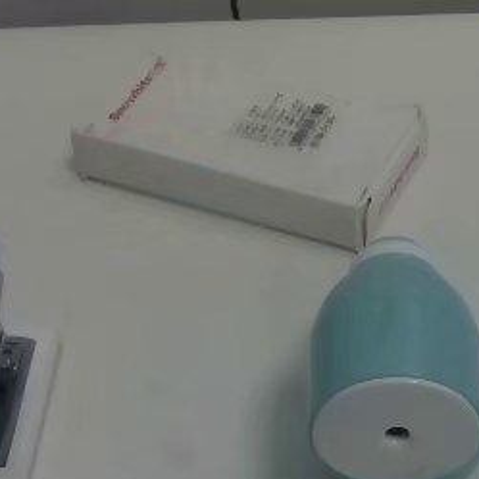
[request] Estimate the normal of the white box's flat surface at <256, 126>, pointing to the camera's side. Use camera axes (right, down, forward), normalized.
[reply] [-0.15, -0.71, -0.68]
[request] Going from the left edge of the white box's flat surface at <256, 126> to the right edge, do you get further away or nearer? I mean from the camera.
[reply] nearer
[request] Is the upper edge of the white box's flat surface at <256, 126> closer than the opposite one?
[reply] no
